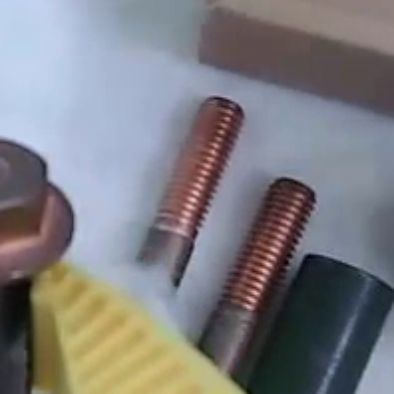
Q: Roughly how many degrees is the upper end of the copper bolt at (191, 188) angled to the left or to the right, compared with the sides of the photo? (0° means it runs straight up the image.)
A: 20° to the right
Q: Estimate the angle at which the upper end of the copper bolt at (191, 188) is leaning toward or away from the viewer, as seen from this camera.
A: 12° away from the viewer
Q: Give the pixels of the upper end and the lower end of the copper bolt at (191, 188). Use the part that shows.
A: (224, 98) and (157, 278)
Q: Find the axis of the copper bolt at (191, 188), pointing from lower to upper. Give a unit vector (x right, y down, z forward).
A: (0.34, -0.92, 0.20)
